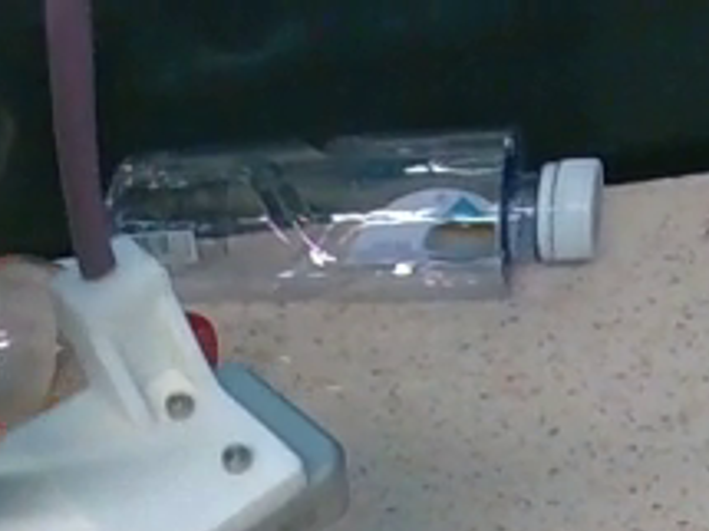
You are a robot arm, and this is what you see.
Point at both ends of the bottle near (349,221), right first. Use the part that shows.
(598,218) and (110,224)

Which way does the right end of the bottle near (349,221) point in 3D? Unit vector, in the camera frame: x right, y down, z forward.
[0.97, 0.02, -0.23]

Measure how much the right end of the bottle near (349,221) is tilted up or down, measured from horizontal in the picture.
1° up

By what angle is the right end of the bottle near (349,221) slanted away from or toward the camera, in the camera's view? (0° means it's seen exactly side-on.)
14° toward

